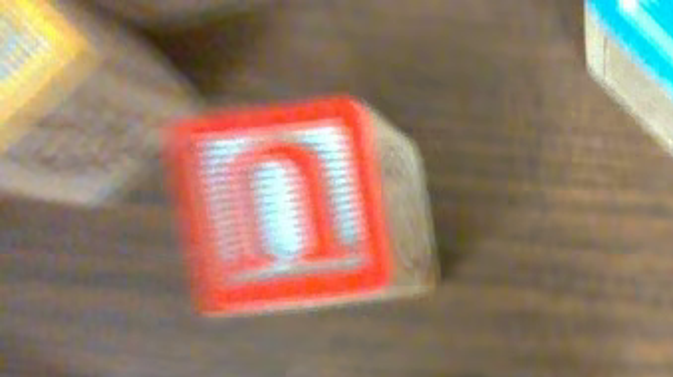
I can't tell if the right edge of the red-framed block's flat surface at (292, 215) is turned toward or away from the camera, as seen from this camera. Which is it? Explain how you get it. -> Normal (right, down, forward): [-0.37, -0.11, -0.92]
Result: toward the camera
